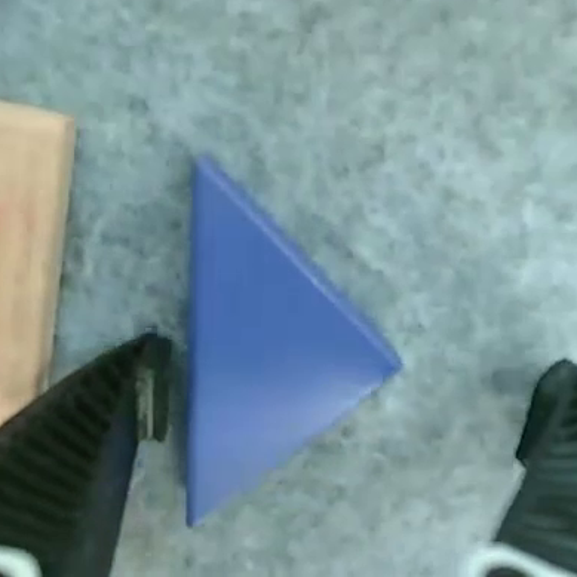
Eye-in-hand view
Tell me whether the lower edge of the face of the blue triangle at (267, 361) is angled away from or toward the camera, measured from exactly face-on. away from the camera
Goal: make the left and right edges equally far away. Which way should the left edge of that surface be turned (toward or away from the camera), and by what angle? turn it away from the camera by 7°
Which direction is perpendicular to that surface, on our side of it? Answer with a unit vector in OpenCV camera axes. [0.13, 0.42, -0.90]
